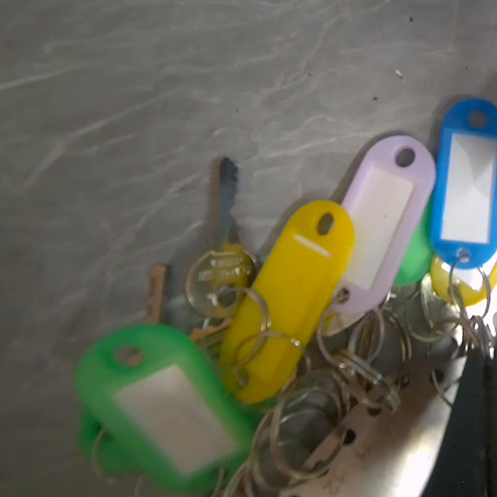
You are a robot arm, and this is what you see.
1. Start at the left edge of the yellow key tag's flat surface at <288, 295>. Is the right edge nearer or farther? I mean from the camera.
Nearer.
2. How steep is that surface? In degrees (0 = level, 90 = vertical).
20°.
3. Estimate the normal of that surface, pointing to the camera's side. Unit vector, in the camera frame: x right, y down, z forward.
(-0.53, -0.13, -0.84)
